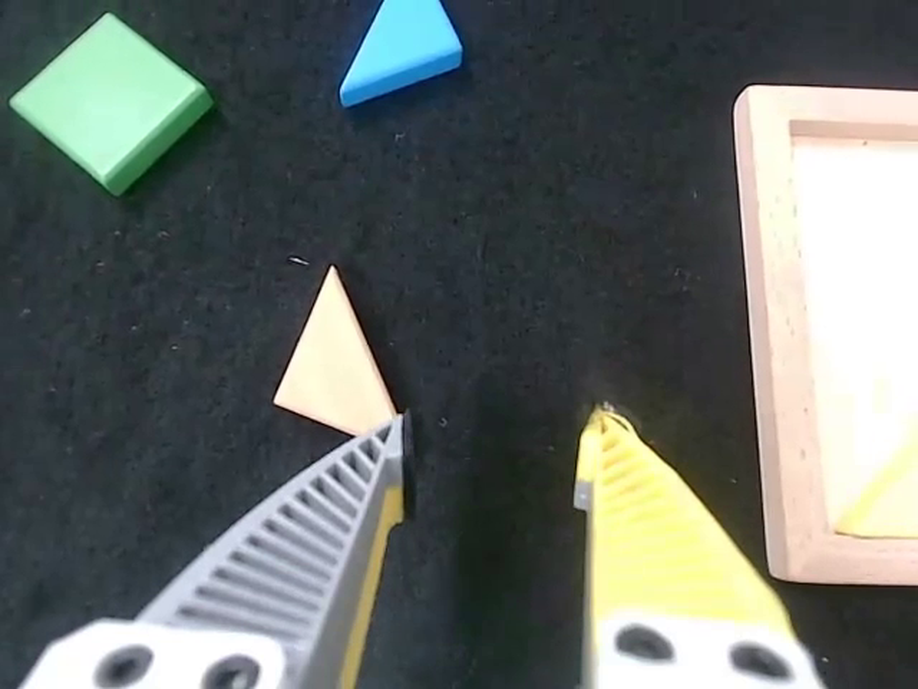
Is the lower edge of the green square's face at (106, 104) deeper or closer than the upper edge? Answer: closer
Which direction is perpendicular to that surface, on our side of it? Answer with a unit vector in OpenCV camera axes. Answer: [0.03, -0.20, -0.98]
